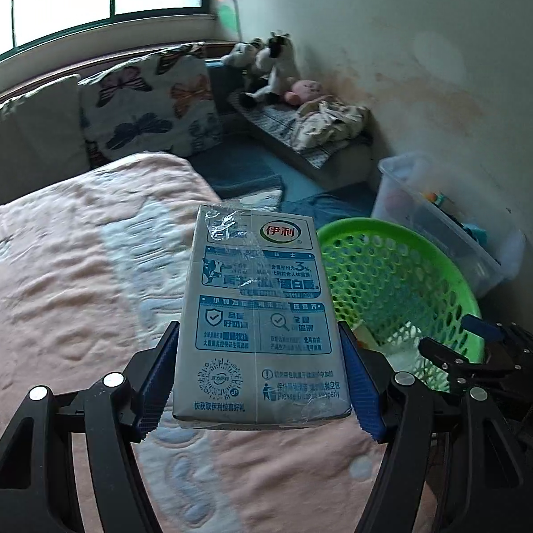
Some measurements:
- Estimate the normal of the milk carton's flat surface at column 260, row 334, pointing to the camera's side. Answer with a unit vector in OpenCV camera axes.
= x=0.20, y=-0.61, z=-0.77
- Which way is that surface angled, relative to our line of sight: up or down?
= up
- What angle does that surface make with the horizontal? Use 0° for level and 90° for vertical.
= 5°
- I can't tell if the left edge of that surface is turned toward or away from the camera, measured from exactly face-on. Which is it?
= toward
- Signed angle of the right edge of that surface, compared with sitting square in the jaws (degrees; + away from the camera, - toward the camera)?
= 9
